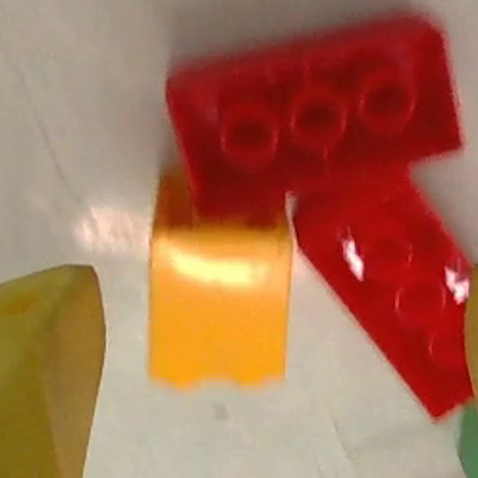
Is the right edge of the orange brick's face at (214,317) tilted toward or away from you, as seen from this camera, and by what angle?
away by 1°
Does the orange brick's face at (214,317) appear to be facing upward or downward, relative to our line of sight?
down
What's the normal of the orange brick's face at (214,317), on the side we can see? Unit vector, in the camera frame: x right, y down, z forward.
[0.03, 0.51, -0.86]
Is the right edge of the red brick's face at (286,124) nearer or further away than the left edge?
further away
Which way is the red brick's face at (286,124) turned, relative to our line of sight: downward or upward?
down
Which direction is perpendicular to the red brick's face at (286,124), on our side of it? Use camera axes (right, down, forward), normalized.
[0.08, 0.44, -0.90]
